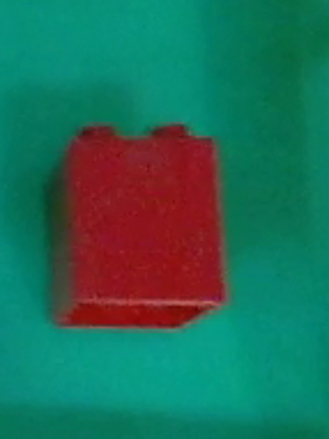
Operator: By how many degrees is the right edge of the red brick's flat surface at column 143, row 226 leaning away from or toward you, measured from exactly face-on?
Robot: Away by 16 deg
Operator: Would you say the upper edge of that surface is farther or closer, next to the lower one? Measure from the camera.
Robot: Farther
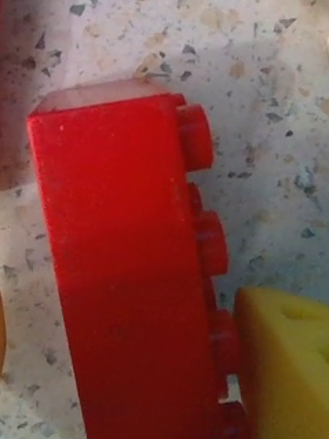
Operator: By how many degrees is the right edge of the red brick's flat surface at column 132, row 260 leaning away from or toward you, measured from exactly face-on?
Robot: Away by 3 deg
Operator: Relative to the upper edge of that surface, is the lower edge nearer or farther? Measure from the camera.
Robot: Farther
